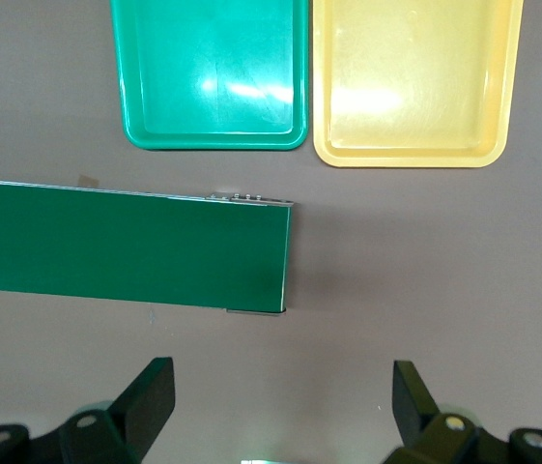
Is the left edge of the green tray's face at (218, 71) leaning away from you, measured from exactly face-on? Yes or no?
yes
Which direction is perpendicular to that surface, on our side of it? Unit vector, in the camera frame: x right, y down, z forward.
x=-0.11, y=0.23, z=-0.97
